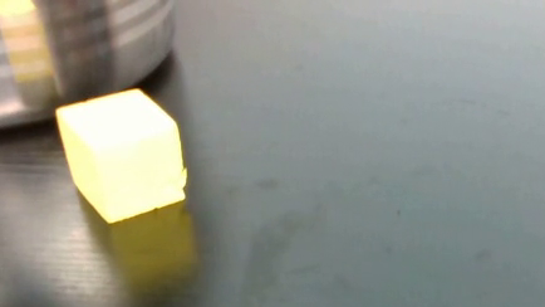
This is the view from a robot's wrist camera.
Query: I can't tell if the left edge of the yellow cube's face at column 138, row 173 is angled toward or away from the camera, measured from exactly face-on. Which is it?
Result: Toward.
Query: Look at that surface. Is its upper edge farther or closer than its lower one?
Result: Closer.
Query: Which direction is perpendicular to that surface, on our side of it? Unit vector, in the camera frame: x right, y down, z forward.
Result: (0.43, 0.45, -0.78)
